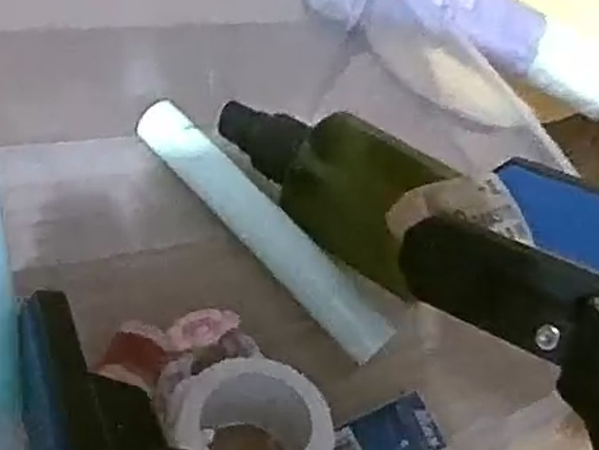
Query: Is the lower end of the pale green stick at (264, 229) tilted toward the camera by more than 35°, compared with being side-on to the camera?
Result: Nope.
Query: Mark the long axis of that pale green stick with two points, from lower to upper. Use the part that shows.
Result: (378, 349) and (147, 110)
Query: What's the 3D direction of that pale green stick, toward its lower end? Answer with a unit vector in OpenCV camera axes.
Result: x=0.69, y=0.67, z=-0.26
